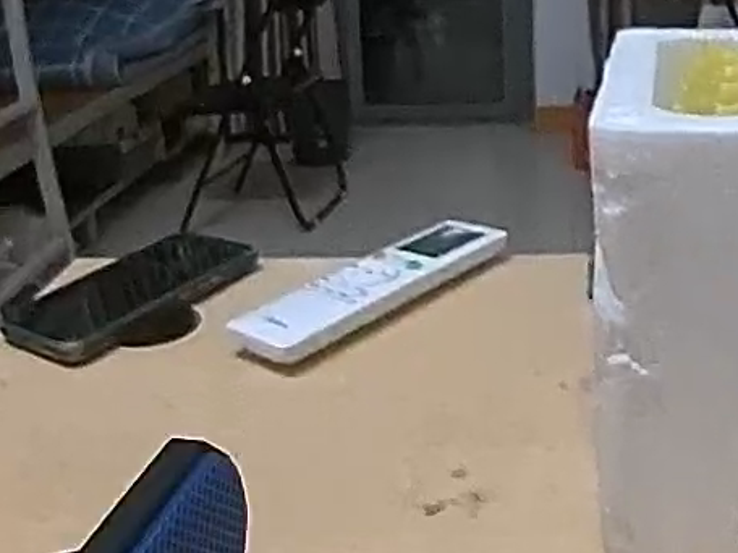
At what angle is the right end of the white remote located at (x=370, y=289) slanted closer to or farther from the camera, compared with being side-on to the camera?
Farther by 42°
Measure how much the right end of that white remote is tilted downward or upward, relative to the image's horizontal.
Up by 26°
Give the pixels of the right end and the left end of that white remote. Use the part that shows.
(x=502, y=224) and (x=239, y=354)
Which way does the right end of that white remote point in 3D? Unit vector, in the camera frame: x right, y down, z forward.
(0.68, -0.33, 0.65)
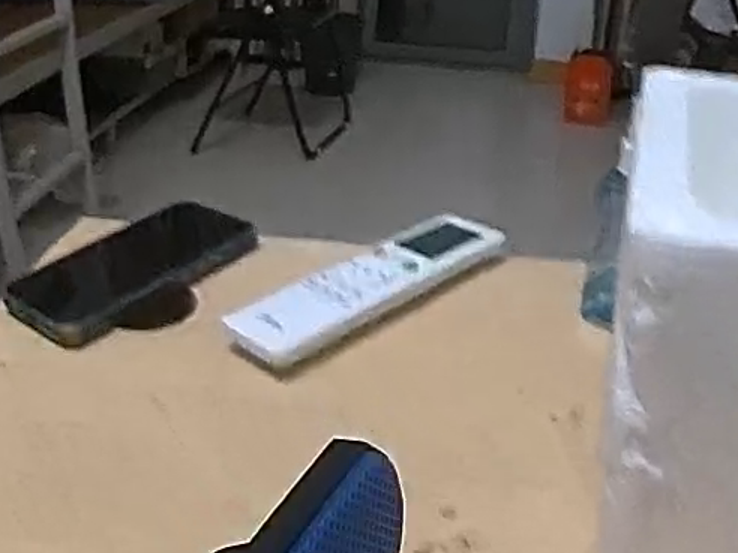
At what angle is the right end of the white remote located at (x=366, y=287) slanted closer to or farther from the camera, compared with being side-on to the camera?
Farther by 41°
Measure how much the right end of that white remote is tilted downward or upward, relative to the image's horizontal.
Up by 28°
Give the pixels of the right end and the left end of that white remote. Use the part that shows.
(x=496, y=218) and (x=239, y=356)
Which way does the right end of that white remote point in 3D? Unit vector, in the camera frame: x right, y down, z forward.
(0.68, -0.35, 0.65)
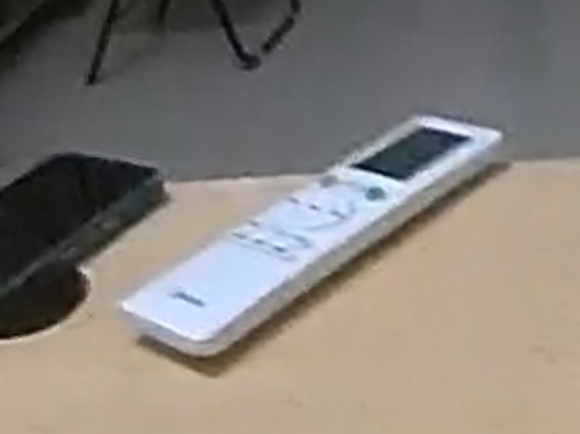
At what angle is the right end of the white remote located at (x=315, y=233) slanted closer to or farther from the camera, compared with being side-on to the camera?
Farther by 40°
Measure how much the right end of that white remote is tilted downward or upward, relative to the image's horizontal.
Up by 36°
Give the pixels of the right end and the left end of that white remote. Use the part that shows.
(x=485, y=113) and (x=149, y=355)
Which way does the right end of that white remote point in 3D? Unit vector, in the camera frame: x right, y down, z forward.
(0.65, -0.44, 0.62)
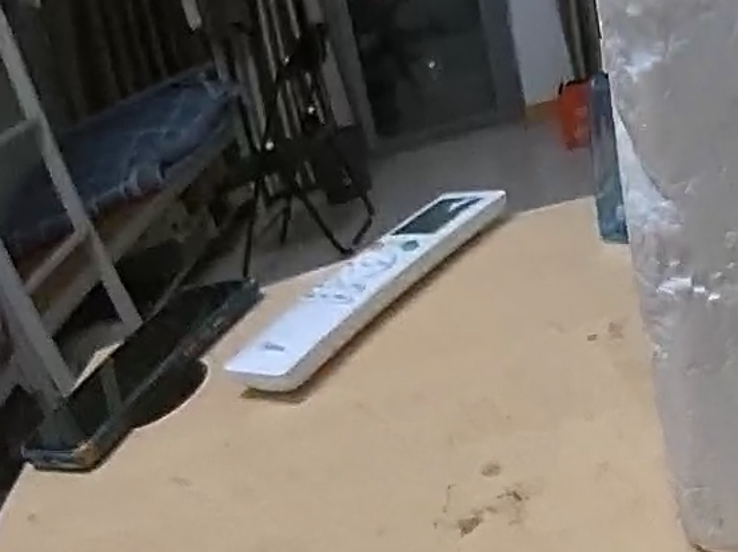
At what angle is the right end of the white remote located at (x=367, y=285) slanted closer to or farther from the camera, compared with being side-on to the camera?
Farther by 40°
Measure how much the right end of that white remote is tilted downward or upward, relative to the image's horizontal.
Up by 39°
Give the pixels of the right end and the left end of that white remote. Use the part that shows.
(x=499, y=184) and (x=242, y=395)
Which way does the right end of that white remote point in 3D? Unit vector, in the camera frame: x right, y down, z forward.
(0.62, -0.47, 0.63)
